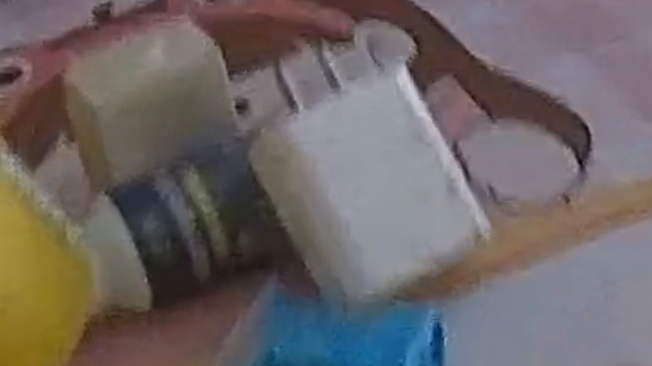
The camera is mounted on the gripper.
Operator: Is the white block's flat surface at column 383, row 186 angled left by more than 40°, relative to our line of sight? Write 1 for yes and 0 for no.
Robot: 0
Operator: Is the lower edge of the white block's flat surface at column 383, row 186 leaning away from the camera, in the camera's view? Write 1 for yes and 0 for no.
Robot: 0
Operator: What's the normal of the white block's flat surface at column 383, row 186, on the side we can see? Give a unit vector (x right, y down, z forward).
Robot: x=0.22, y=-0.28, z=-0.93
